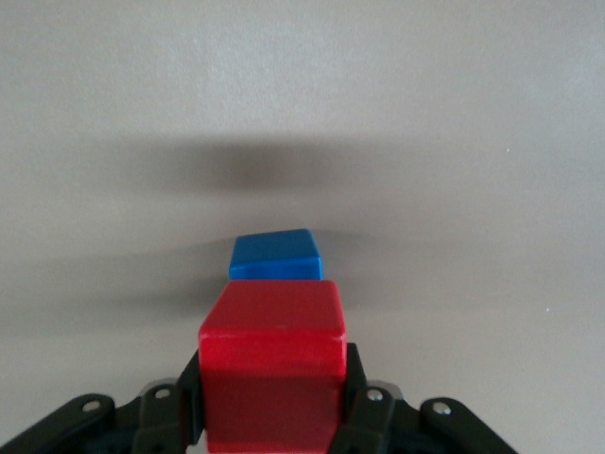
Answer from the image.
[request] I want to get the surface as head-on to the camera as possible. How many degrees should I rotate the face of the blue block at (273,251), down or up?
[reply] Turn it down by 66°
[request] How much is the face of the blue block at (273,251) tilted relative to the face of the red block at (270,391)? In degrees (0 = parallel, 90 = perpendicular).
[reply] 77°
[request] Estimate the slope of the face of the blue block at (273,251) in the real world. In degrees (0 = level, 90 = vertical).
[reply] 87°
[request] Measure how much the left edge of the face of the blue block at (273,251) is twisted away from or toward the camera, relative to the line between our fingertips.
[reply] Away by 3°
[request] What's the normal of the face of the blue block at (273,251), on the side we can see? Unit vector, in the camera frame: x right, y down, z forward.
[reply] (-0.06, -0.93, -0.36)
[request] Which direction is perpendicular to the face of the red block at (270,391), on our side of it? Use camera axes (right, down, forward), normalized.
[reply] (-0.01, 0.13, -0.99)
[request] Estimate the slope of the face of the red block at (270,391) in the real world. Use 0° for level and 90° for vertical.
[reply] 11°
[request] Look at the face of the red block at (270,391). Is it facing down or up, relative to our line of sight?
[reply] Down
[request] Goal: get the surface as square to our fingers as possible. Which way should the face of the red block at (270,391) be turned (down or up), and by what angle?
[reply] Turn it up by 1°
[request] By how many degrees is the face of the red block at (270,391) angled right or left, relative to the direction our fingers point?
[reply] Left by 1°
